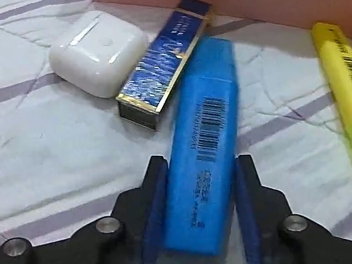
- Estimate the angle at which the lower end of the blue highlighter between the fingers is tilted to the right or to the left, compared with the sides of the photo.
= 6° to the left.
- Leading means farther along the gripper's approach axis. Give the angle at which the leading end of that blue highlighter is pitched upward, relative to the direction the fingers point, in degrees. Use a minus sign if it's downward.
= 39
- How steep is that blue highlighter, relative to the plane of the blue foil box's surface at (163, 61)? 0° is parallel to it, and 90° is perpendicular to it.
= 0°.
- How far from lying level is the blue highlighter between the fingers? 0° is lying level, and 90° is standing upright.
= 1°.
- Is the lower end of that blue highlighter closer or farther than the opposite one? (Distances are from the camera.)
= Closer.
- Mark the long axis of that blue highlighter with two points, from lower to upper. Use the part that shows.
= (191, 253) and (214, 37)
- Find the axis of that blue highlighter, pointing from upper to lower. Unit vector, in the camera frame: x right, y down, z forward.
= x=-0.14, y=0.88, z=-0.45
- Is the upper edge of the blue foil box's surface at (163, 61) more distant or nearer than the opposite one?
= More distant.
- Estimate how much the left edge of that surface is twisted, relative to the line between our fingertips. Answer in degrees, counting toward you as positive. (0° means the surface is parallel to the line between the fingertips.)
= 8
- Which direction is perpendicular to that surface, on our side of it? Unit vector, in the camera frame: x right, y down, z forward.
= x=0.10, y=-0.44, z=-0.89
